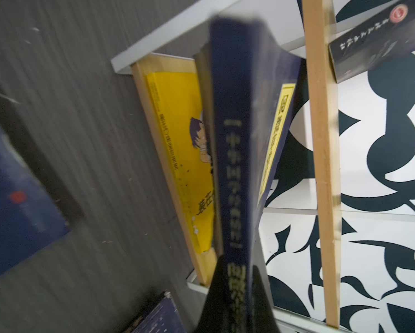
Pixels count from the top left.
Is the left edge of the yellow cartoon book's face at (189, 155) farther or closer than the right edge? closer
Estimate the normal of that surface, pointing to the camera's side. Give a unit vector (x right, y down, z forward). (0.71, 0.01, -0.70)
